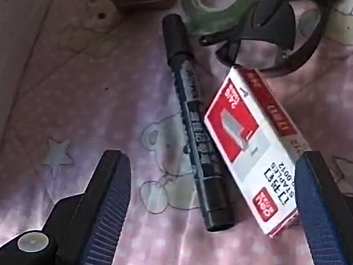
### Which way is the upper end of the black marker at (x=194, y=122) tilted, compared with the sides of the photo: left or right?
Left

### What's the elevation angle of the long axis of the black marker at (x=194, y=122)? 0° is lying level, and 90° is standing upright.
0 deg

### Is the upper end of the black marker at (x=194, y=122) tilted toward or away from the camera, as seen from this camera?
Away from the camera

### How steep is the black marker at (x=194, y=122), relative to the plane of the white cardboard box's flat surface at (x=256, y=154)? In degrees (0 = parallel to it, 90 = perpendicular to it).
9 deg

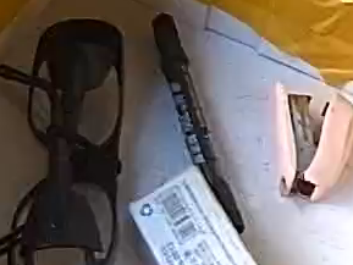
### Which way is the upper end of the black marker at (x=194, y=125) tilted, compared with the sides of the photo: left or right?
Left

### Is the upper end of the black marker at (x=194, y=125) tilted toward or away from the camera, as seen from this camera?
Away from the camera

